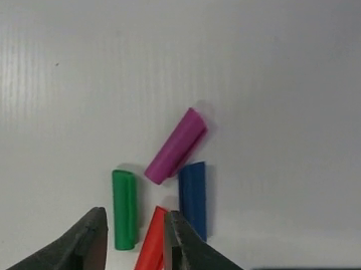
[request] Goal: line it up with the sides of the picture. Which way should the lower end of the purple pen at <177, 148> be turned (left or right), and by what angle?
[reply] Turn it right by 37°
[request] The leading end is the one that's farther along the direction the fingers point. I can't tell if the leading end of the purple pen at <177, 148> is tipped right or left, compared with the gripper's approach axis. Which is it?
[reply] Right
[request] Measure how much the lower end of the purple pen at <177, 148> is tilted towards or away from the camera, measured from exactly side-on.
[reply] Away by 2°
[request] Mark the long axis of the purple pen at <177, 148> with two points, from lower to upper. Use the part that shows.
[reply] <153, 181> and <202, 116>
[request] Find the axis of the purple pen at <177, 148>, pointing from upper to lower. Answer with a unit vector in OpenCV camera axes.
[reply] (-0.60, 0.80, 0.00)
